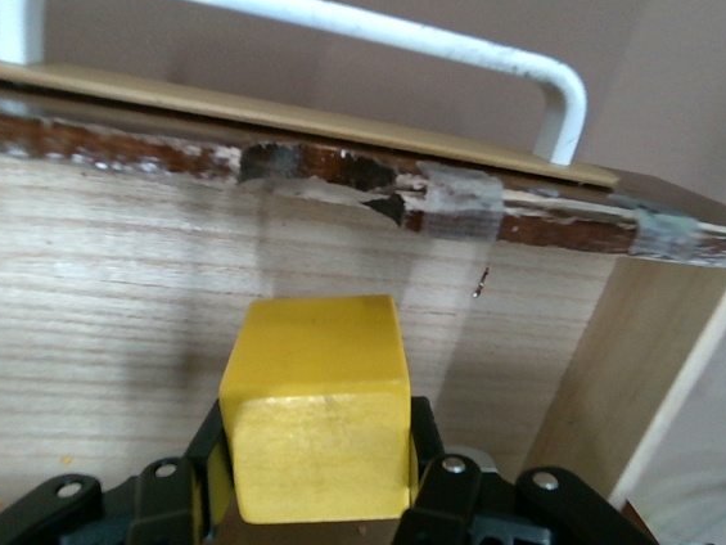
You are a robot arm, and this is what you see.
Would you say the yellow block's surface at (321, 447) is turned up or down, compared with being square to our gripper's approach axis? down
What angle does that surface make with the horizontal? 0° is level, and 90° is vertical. 13 degrees
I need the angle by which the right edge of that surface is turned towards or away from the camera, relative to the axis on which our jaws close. 0 degrees
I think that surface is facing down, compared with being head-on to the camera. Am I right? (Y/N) Y
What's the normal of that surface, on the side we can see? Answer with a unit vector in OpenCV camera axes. x=0.04, y=0.39, z=-0.92
